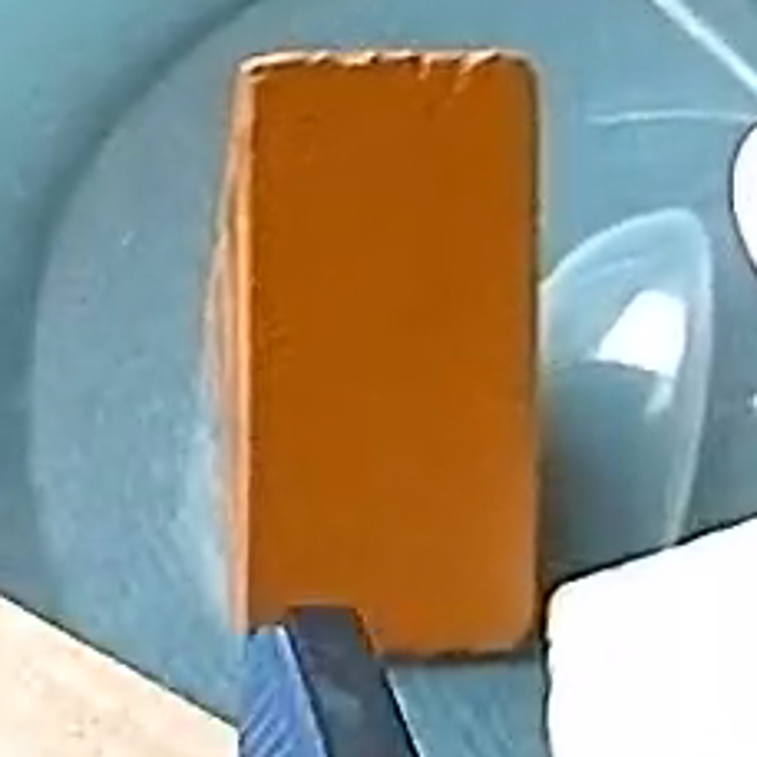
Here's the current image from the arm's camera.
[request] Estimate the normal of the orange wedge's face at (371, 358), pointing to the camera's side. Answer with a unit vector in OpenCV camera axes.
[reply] x=0.22, y=0.13, z=-0.97
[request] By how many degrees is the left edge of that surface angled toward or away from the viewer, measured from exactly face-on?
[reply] 13° toward
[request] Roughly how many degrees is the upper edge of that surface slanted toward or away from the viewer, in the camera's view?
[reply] 7° toward
